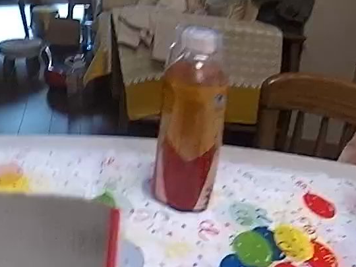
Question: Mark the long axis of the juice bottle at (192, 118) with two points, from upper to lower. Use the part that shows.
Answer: (198, 26) and (182, 210)

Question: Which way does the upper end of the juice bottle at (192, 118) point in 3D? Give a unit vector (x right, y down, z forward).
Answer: [0.11, -0.94, -0.31]

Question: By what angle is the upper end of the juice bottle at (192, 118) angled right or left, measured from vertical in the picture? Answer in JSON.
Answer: {"direction": "right", "degrees": 5}

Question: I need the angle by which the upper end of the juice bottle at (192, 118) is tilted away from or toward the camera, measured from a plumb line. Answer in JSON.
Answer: {"direction": "away", "degrees": 8}

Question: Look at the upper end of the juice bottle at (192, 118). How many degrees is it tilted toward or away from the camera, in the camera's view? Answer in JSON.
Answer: {"direction": "toward", "degrees": 17}

